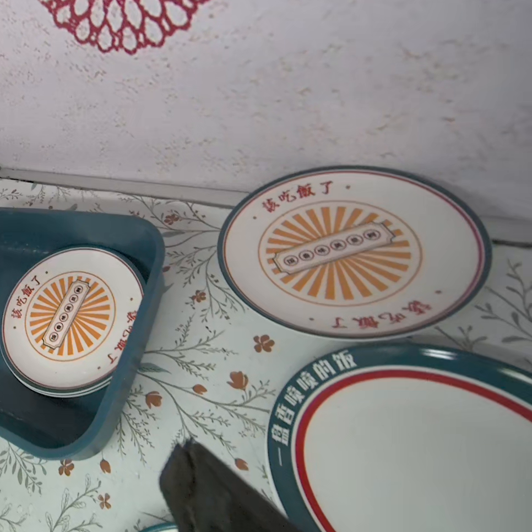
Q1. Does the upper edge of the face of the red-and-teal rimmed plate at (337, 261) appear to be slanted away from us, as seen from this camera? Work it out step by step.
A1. Normal (right, down, forward): (-0.02, -0.56, -0.83)
Result: Yes.

